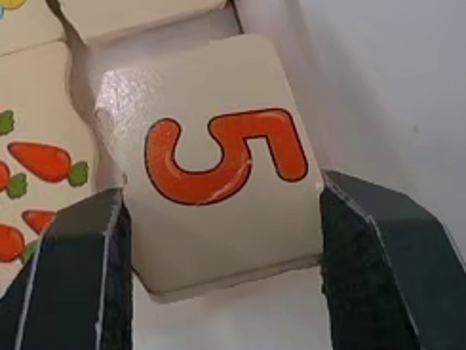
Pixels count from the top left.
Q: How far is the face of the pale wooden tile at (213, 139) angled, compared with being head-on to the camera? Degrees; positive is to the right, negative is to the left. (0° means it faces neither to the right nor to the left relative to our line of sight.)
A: -1
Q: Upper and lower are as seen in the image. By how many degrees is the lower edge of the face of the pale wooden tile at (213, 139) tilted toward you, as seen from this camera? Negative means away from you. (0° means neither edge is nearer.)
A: 22
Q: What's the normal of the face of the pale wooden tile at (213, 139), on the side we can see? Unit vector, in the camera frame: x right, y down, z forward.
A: x=0.01, y=-0.33, z=-0.94
